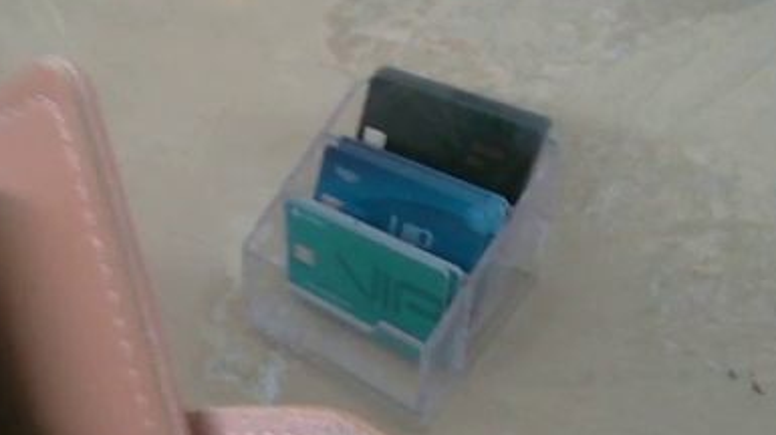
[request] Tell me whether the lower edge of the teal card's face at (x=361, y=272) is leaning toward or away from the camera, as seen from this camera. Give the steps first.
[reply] Normal (right, down, forward): (-0.60, 0.38, -0.70)
Result: away
